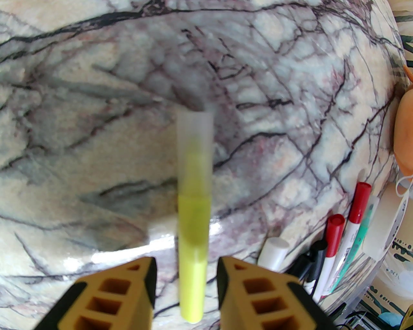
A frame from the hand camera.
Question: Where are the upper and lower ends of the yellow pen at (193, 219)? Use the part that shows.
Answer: (195, 110) and (190, 323)

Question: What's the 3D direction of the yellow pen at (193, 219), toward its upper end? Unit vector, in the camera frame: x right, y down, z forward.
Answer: (0.02, -0.98, -0.17)

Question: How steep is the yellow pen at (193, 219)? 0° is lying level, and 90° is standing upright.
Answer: 5 deg

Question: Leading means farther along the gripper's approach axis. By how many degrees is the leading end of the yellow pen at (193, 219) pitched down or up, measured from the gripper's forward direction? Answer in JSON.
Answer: {"direction": "up", "degrees": 71}

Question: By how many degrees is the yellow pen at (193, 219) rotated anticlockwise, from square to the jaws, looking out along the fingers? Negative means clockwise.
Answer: 0

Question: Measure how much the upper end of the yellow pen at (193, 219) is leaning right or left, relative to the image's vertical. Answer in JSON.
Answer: {"direction": "right", "degrees": 1}

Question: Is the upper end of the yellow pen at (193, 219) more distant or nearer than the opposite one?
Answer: nearer

